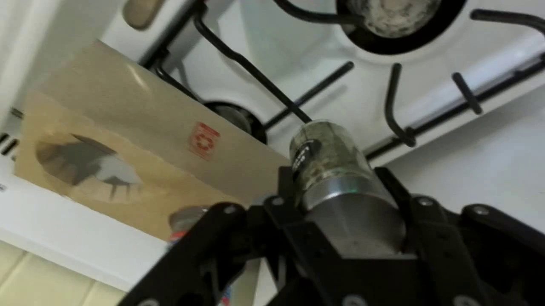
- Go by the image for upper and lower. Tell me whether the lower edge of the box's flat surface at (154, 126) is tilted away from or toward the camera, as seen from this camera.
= Toward.
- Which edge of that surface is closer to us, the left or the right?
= Left.
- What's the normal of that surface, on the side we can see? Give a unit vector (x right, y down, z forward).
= x=0.59, y=-0.50, z=-0.63
